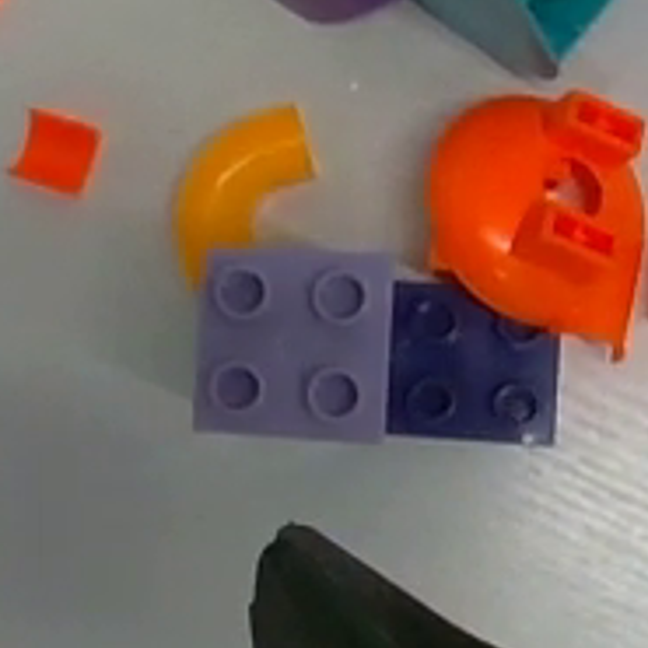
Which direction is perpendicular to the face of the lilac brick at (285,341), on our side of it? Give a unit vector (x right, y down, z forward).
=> x=-0.04, y=-0.02, z=-1.00
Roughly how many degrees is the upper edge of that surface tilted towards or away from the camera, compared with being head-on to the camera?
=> 0 degrees
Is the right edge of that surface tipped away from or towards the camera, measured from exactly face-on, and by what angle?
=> 4 degrees towards the camera
